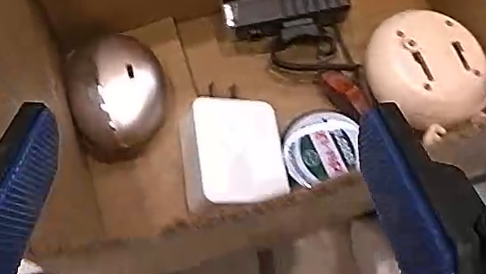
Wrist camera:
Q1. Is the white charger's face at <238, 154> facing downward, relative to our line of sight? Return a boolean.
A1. false

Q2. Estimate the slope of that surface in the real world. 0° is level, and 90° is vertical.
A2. 21 deg

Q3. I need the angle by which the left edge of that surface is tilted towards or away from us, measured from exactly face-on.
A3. towards by 24 deg

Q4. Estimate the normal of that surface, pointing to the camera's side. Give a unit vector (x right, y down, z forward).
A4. [0.38, -0.39, -0.84]

